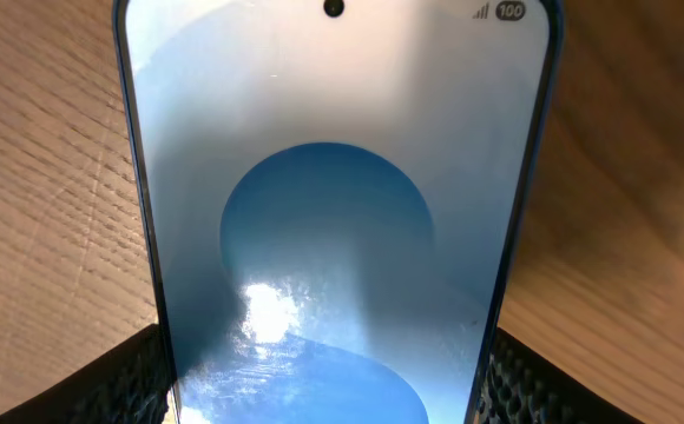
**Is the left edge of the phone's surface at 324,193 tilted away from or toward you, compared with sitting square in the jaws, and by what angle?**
1 degree away.

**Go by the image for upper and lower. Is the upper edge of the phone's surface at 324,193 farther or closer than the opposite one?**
Closer.

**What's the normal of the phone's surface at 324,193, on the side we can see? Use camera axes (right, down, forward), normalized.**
(0.01, 0.35, -0.93)

